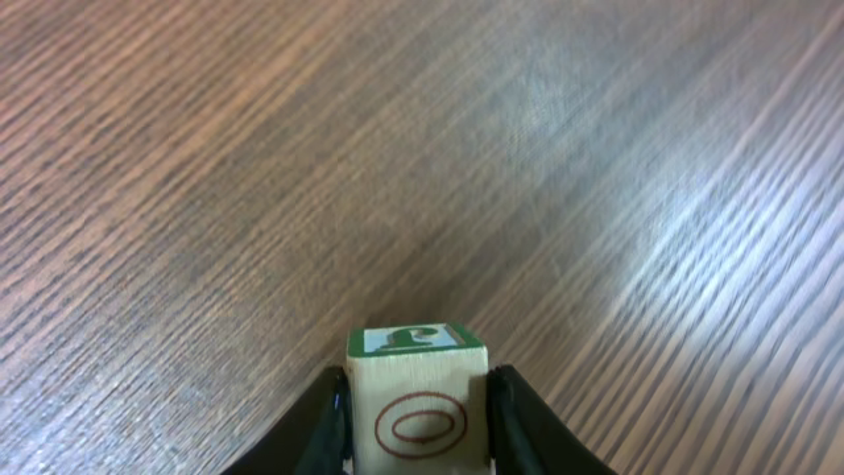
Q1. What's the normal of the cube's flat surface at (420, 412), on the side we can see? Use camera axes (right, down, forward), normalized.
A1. (0.16, 0.10, -0.98)

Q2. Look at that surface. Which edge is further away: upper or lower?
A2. Lower

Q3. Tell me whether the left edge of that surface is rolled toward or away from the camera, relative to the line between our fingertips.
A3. Toward

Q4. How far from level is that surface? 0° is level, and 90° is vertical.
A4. 9 degrees

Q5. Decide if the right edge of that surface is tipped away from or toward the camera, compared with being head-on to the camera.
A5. Away

